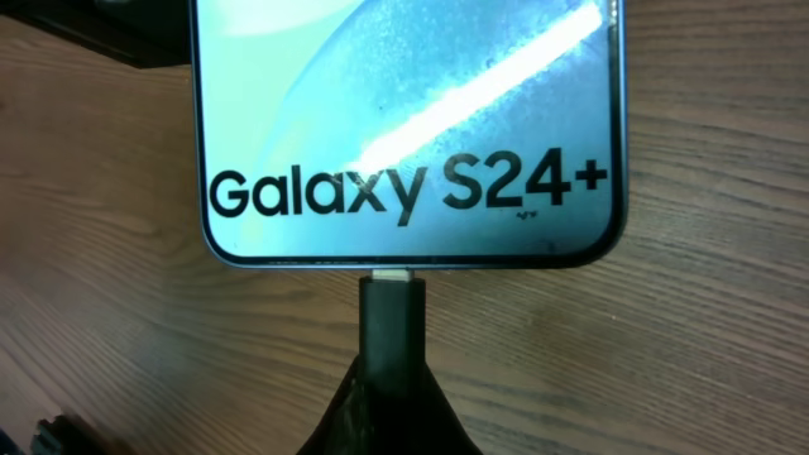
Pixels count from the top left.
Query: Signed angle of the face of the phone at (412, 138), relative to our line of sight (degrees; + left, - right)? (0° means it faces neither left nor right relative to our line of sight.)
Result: 10
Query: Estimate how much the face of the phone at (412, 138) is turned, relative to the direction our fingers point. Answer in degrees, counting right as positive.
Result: -12
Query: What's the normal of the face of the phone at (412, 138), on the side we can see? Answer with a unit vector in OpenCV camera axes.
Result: [-0.20, 0.10, -0.98]
